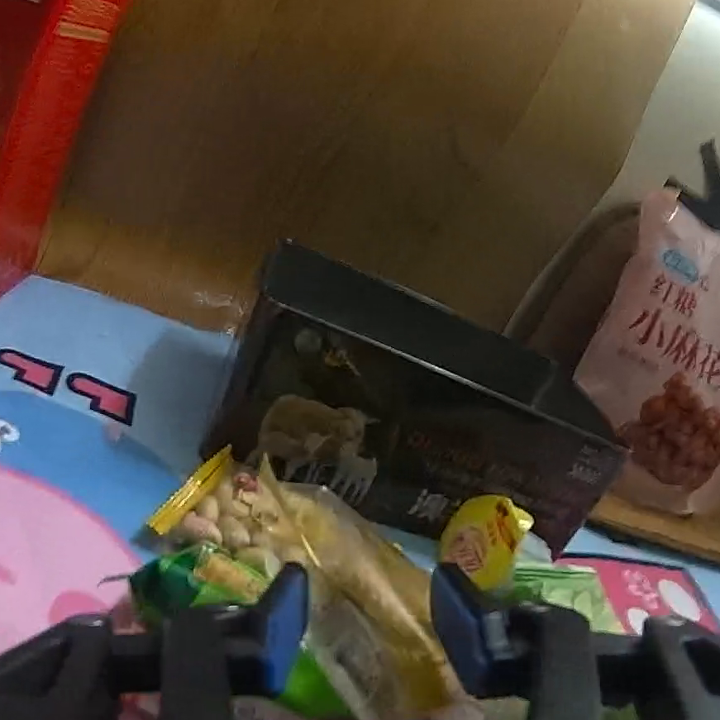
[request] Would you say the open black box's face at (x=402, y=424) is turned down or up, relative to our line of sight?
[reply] Down
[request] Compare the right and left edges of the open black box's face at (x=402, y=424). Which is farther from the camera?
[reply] Right
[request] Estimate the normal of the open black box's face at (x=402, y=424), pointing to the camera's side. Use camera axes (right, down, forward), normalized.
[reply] [0.10, 0.38, -0.92]
